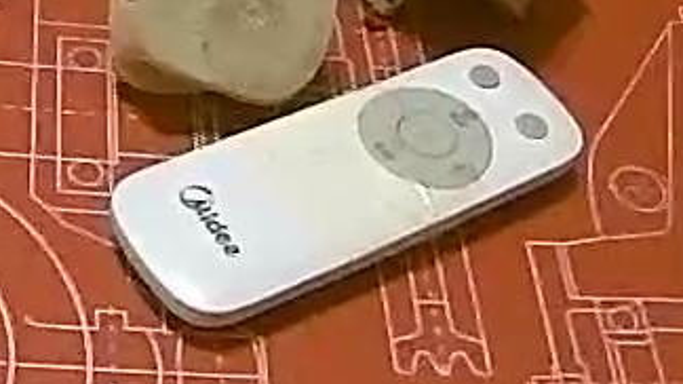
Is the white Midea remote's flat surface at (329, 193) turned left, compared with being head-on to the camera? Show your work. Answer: Normal (right, down, forward): (0.26, -0.62, -0.74)
Result: No
